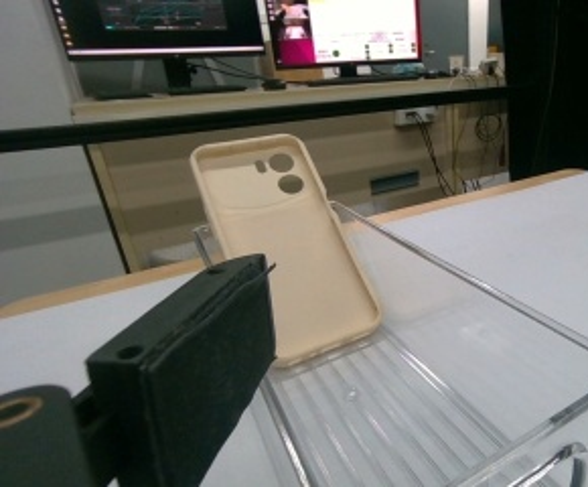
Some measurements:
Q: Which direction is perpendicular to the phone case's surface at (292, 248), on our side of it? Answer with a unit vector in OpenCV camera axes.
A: [0.02, -0.50, -0.87]
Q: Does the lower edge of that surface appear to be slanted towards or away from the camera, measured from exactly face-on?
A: towards
